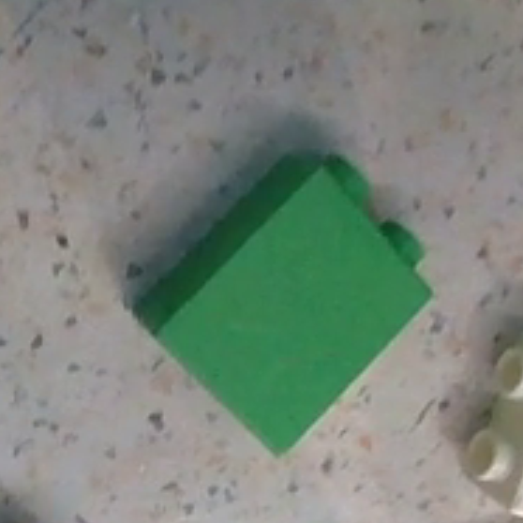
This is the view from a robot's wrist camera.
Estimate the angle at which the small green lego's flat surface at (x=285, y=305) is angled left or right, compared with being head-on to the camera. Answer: Right by 18°
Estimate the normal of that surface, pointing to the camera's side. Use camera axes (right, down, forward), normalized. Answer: [0.29, 0.19, -0.94]
